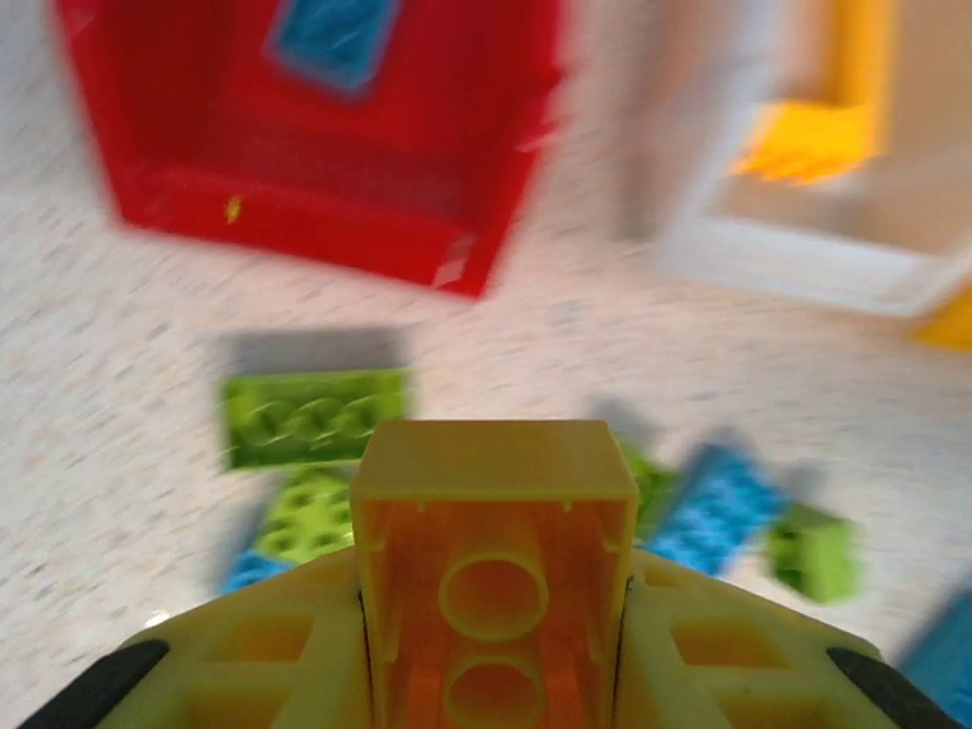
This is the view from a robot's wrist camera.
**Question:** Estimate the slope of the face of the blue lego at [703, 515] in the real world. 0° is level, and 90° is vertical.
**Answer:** 2°.

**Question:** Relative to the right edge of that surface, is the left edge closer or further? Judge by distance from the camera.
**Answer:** Closer.

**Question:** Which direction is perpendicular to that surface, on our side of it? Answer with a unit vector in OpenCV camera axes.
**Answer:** [0.16, 0.01, -0.99]

